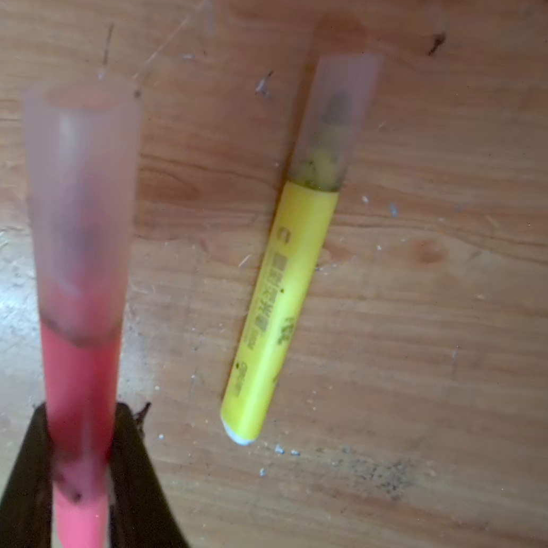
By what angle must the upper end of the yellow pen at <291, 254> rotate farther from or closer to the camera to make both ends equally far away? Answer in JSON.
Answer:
{"turn": "farther", "degrees": 23}
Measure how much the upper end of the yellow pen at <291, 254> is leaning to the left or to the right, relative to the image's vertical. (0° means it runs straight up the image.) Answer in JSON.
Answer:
{"direction": "right", "degrees": 17}
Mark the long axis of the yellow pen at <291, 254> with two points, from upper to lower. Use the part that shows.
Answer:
<352, 53> and <234, 441>
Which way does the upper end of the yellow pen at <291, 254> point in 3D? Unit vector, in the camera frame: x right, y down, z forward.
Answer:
x=0.27, y=-0.89, z=-0.37
